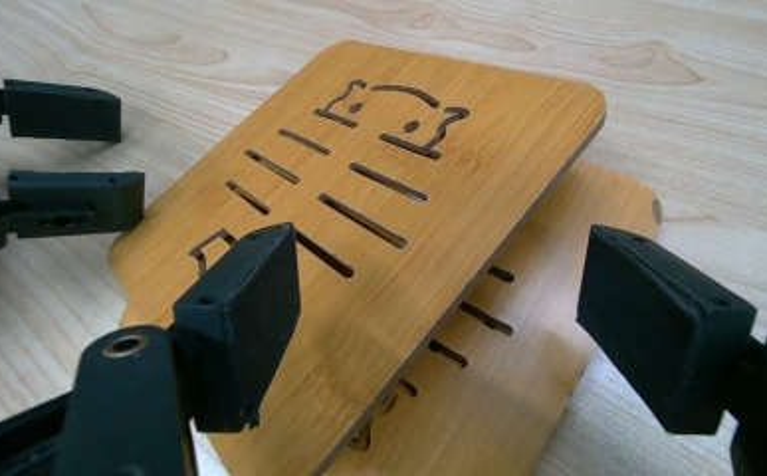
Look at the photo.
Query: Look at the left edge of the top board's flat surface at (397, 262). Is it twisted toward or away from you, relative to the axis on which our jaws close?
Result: Away from me
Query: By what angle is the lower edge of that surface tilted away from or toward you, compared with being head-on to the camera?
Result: Toward me by 32 deg
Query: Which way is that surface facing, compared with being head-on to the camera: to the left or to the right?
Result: To the left
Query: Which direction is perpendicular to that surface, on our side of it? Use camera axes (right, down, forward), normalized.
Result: x=-0.34, y=-0.54, z=-0.77
